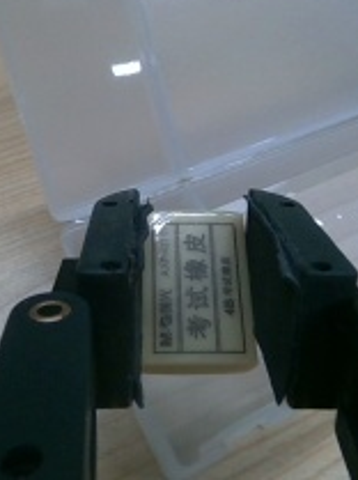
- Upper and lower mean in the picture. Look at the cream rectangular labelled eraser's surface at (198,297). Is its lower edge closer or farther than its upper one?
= Closer
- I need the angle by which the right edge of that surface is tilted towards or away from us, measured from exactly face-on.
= 8 deg away
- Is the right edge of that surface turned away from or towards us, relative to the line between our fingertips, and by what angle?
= 2 deg away
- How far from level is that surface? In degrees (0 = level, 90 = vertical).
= 4 deg
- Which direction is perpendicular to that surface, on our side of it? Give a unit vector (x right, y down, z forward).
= (0.09, -0.52, -0.85)
